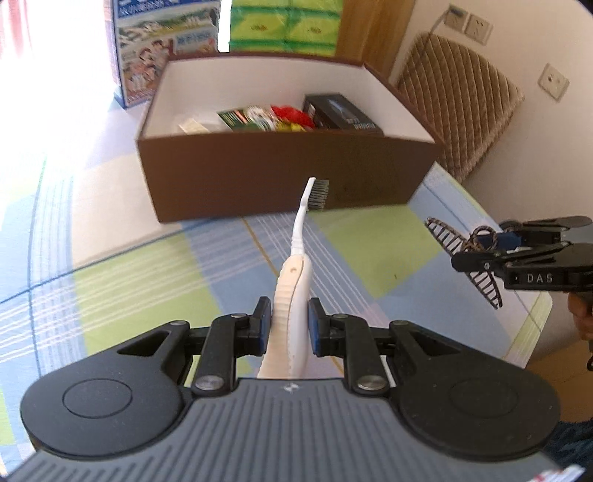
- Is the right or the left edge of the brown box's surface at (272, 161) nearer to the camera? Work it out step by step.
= Normal (right, down, forward): x=0.23, y=0.83, z=-0.51
Result: the left edge
